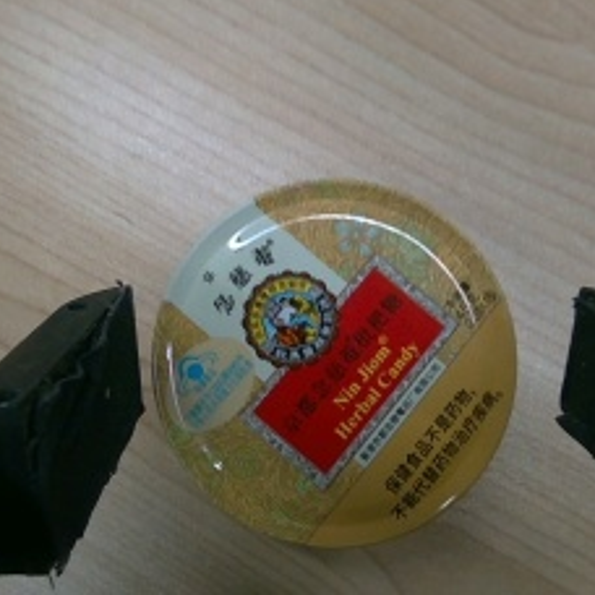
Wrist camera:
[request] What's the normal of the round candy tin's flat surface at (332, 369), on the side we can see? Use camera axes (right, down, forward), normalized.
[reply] [0.00, -0.06, -1.00]
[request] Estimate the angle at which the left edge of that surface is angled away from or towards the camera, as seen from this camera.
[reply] Towards by 3°
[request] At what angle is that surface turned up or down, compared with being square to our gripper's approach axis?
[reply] Up by 23°
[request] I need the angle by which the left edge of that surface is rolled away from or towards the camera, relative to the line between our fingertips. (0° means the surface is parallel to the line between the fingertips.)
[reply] 0°
